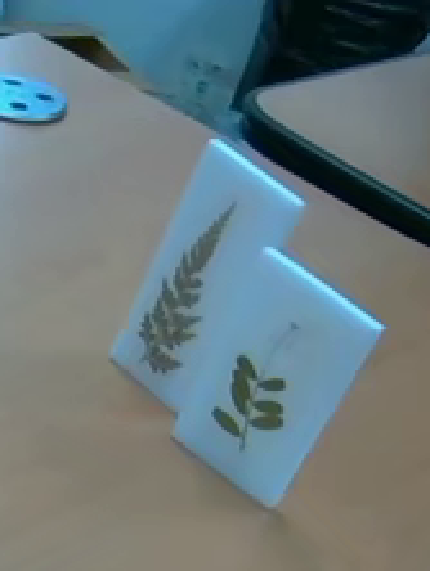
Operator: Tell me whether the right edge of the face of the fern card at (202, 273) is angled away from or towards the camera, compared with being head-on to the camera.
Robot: Towards
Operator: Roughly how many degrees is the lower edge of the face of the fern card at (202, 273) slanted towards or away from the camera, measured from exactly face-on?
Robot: 8 degrees away
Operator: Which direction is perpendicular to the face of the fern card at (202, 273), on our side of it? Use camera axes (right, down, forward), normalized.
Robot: (-0.64, 0.11, -0.76)
